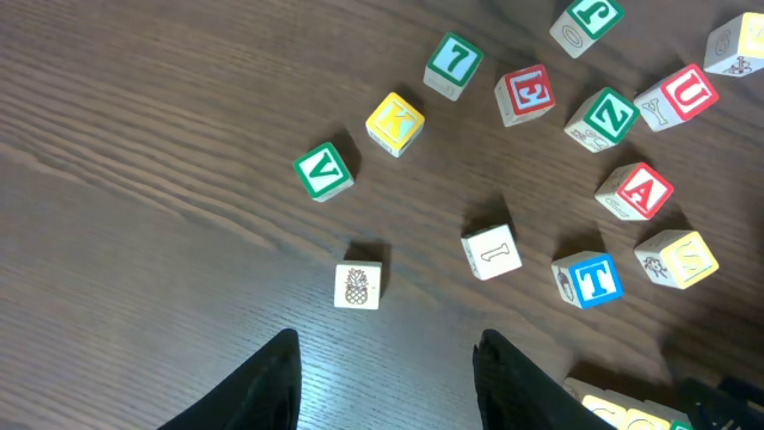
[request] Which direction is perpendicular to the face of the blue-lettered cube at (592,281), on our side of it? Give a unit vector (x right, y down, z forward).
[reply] (-0.03, -0.02, -1.00)
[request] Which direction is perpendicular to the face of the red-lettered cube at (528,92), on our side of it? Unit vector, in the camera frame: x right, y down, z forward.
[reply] (-0.03, -0.01, -1.00)
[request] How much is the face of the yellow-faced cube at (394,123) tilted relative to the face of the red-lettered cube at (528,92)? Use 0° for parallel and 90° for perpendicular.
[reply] 1°.
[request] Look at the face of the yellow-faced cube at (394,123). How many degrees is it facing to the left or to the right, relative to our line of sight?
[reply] 0°.
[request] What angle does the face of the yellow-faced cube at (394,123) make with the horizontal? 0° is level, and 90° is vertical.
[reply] 1°.
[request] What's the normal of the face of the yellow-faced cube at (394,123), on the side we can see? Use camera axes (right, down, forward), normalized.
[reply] (-0.04, -0.02, -1.00)
